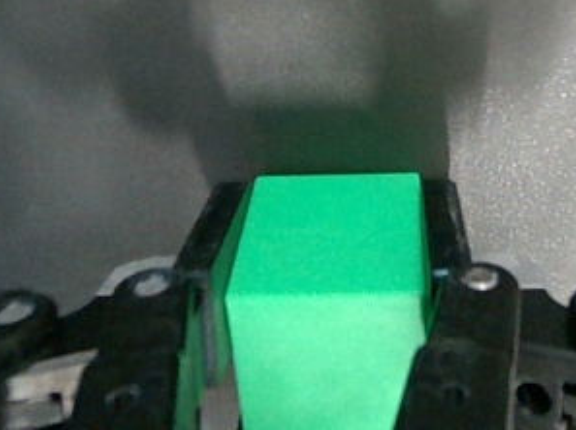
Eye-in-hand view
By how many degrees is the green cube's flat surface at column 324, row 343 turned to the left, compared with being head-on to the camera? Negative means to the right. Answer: 6
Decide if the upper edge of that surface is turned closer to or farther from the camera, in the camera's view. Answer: Closer
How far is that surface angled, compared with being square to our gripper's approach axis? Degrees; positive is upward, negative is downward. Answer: -9
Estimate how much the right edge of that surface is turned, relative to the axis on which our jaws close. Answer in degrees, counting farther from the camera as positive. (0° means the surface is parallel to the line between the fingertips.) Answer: -1
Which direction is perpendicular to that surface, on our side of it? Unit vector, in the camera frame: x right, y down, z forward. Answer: x=-0.13, y=0.53, z=-0.84
